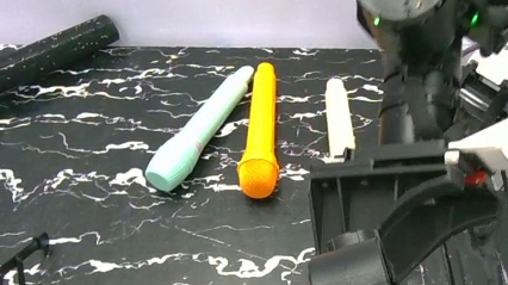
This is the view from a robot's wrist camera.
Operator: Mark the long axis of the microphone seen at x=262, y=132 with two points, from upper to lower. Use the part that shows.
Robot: x=266, y=63 and x=257, y=198
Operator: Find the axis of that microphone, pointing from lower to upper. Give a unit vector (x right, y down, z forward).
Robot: [0.07, -0.66, 0.75]
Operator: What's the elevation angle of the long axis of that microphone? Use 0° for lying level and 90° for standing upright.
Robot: 6°
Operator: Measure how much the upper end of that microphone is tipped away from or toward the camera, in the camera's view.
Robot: Away from the camera by 51°
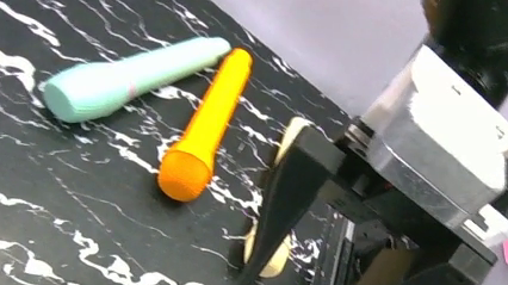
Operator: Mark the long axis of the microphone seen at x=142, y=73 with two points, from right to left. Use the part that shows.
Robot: x=228, y=41 and x=47, y=107
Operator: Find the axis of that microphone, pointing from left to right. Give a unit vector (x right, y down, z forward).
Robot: [0.51, -0.36, 0.78]
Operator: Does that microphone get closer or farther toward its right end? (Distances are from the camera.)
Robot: Farther
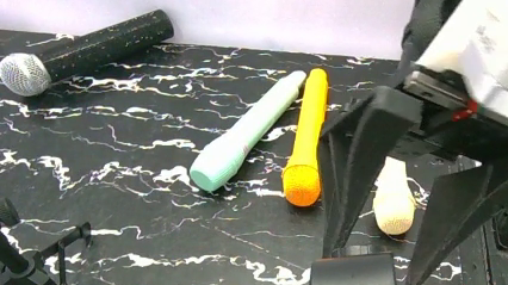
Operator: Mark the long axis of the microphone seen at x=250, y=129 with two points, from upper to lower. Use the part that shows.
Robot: x=304, y=72 and x=197, y=185
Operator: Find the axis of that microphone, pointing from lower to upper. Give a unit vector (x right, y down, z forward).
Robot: [0.52, -0.56, 0.64]
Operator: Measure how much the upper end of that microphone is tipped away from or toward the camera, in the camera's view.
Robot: Away from the camera by 42°
